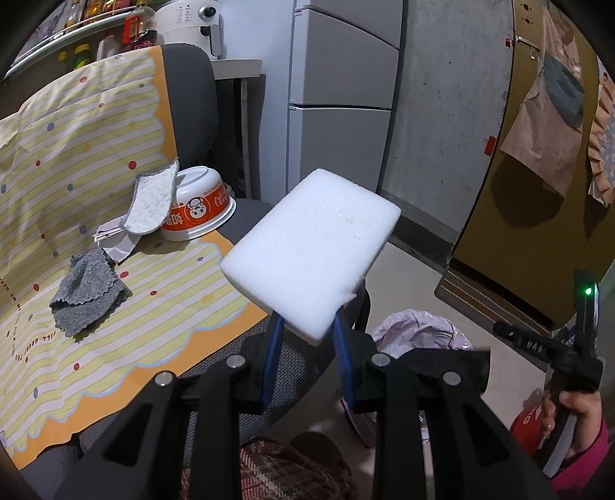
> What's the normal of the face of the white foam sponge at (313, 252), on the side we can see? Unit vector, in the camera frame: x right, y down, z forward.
[0.04, -0.52, -0.85]
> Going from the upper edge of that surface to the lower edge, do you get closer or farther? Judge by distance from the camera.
closer
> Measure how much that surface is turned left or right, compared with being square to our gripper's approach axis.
2 degrees right
